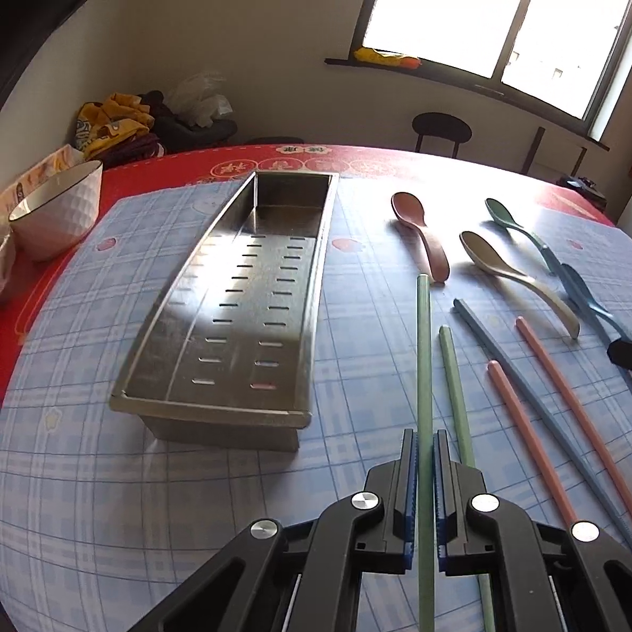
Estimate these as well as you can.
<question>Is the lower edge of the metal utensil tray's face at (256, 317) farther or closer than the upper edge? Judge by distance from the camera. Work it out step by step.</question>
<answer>Normal (right, down, forward): x=0.01, y=-0.73, z=-0.68
Result: closer</answer>
